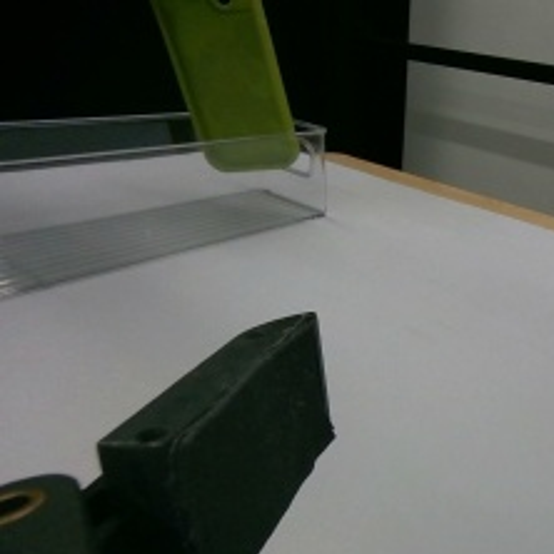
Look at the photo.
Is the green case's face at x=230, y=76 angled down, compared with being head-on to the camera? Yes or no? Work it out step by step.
Normal (right, down, forward): x=-0.14, y=0.47, z=-0.87
Result: Yes
